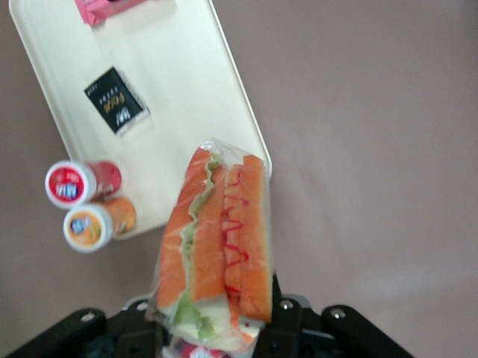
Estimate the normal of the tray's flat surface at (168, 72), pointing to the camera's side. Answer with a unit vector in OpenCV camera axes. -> x=-0.10, y=0.10, z=-0.99
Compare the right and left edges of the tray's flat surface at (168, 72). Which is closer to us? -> Right
